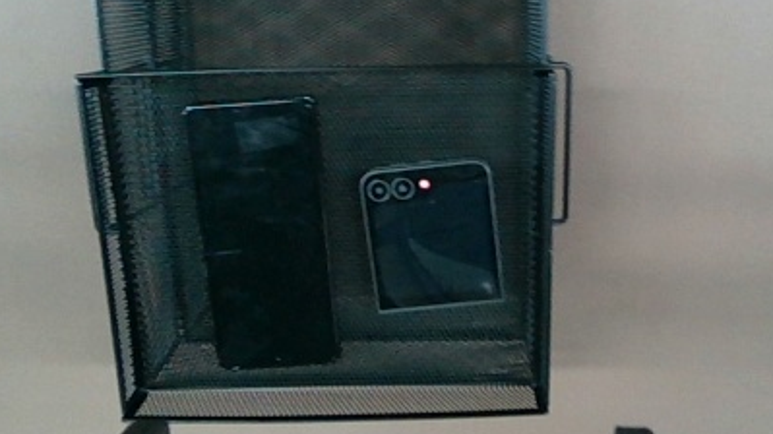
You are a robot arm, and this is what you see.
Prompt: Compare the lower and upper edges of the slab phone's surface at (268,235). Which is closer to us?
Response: Upper.

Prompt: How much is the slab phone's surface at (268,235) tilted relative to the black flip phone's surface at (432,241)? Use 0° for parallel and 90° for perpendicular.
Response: 3°.

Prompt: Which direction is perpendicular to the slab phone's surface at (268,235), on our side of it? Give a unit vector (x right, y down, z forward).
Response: x=-0.03, y=0.28, z=-0.96

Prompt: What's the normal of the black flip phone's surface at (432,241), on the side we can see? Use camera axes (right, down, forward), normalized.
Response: x=-0.09, y=0.27, z=-0.96

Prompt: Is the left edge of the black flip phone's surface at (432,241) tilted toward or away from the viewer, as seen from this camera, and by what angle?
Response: Away by 2°.

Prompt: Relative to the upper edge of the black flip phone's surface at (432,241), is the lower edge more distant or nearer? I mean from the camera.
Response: More distant.

